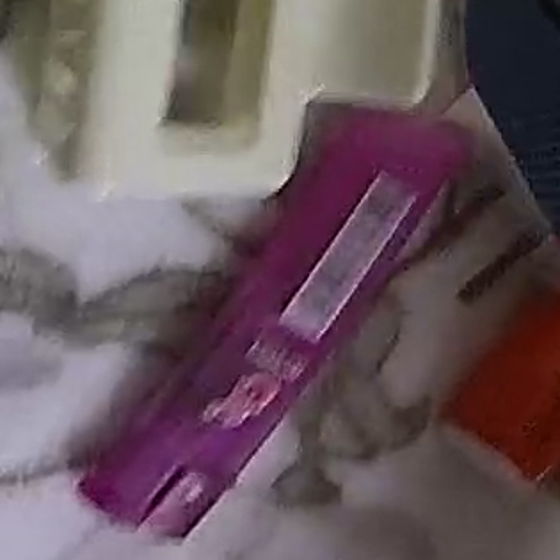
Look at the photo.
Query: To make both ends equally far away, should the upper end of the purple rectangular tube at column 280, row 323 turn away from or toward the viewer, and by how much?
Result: turn it 4° away from the viewer
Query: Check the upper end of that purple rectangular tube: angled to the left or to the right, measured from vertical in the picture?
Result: to the right
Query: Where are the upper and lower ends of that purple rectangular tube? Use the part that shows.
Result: column 418, row 105 and column 125, row 528
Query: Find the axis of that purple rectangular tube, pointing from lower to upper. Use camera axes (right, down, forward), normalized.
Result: [0.53, -0.85, -0.03]
